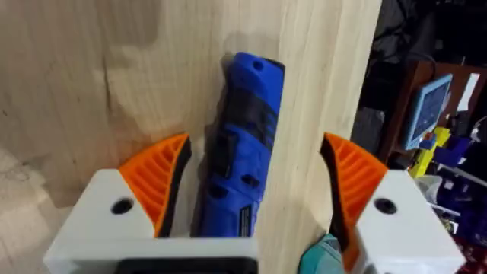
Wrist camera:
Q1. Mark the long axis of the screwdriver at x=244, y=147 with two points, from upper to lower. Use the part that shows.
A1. x=262, y=56 and x=226, y=240

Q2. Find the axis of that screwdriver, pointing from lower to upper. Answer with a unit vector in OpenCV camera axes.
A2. [0.19, -0.98, -0.04]

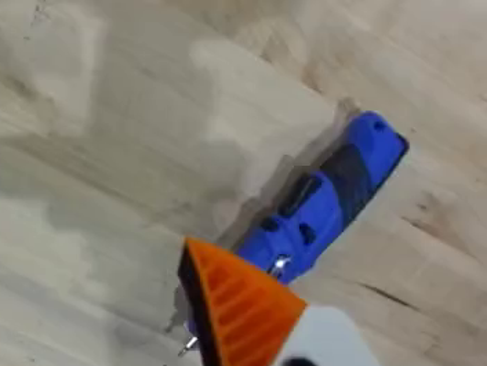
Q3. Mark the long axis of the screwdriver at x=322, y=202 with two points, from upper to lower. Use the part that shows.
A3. x=395, y=125 and x=257, y=270

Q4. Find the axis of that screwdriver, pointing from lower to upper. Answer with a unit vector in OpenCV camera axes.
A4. [0.64, -0.77, 0.02]

